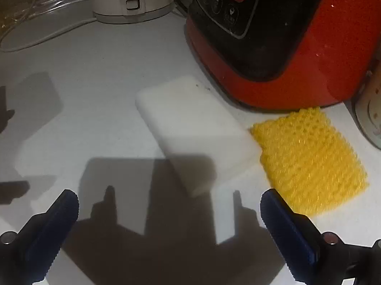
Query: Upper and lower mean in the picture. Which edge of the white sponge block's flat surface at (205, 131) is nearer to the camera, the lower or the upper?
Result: the lower edge
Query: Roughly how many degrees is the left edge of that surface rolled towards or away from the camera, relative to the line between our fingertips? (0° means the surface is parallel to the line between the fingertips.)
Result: away from the camera by 5 degrees
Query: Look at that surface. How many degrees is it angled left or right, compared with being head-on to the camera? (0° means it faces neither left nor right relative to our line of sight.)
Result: right by 4 degrees
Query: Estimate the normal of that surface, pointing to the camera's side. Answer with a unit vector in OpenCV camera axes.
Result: [0.00, -0.52, -0.85]
